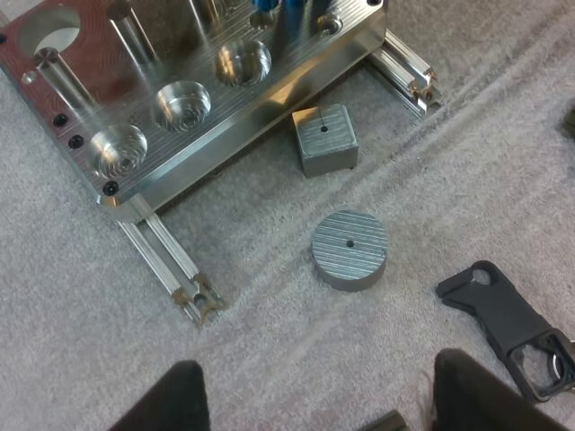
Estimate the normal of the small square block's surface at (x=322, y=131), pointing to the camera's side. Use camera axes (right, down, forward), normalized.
(-0.13, -0.39, -0.91)

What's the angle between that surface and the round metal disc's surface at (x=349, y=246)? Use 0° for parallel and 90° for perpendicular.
0°

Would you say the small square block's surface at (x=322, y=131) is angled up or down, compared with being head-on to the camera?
up

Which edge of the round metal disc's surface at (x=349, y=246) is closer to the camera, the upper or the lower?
the lower edge

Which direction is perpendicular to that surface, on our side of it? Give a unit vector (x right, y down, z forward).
(-0.13, -0.39, -0.91)

